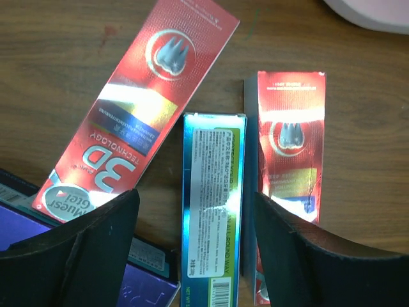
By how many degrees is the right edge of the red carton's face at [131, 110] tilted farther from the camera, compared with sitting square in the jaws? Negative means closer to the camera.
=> 7
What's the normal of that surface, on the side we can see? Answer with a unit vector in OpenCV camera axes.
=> [0.12, 0.12, -0.99]
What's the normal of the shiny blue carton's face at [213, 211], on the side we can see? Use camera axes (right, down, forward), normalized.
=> [0.12, 0.13, -0.98]
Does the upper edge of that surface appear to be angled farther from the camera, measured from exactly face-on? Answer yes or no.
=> No
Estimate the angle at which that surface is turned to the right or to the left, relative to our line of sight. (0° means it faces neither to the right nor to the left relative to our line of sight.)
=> Right by 10°
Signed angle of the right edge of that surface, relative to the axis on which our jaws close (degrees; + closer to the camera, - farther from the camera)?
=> -7
